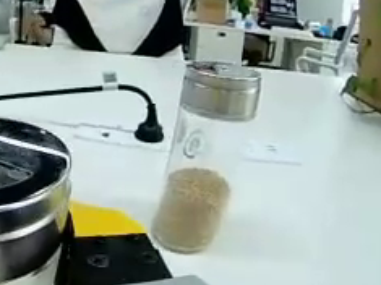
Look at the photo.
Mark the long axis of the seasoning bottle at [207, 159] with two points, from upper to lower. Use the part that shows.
[224, 63] and [176, 251]
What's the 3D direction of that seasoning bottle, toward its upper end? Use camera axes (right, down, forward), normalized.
x=0.18, y=-0.93, z=-0.32
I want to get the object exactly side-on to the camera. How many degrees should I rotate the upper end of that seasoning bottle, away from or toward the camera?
turn it away from the camera by 23 degrees
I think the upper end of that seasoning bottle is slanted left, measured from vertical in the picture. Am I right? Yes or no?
no
